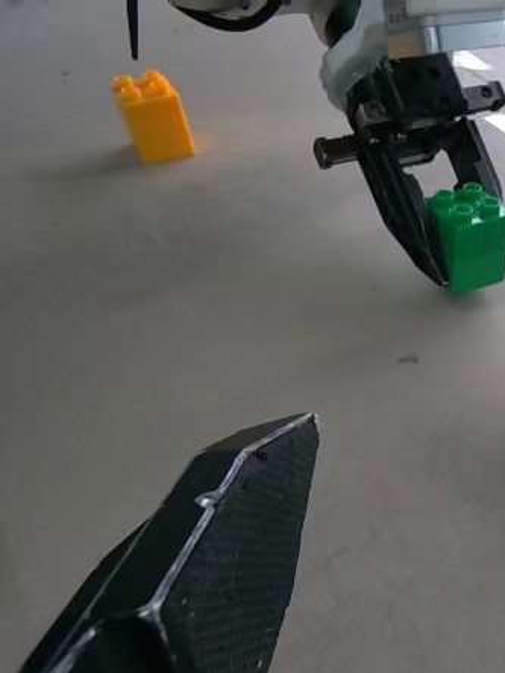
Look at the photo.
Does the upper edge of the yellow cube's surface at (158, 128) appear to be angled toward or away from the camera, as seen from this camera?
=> toward the camera
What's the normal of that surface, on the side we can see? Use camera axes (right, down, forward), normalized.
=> x=0.25, y=0.56, z=-0.79
